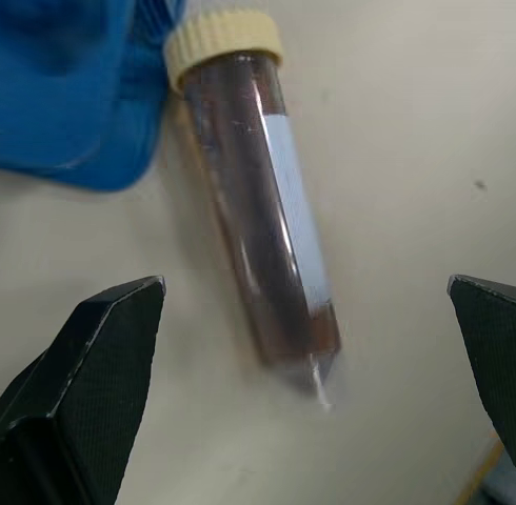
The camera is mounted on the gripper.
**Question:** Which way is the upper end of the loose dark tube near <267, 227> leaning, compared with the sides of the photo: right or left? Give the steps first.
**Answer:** Ends: upper <224, 54>; lower <308, 391>
Result: left

